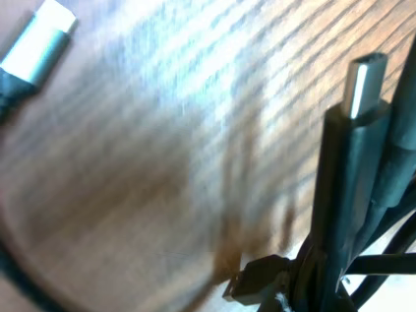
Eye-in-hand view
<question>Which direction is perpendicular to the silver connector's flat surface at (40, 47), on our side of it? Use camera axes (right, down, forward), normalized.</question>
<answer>[0.10, 0.05, -0.99]</answer>
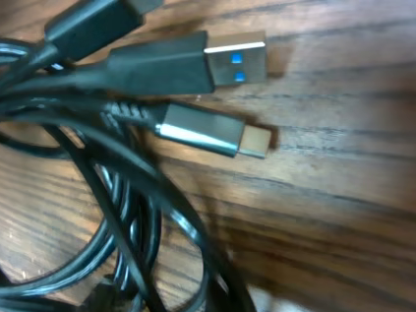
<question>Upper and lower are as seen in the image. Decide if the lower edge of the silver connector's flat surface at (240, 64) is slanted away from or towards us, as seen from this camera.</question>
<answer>away</answer>
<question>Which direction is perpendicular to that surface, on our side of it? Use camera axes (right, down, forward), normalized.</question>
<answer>[0.03, 0.85, -0.53]</answer>
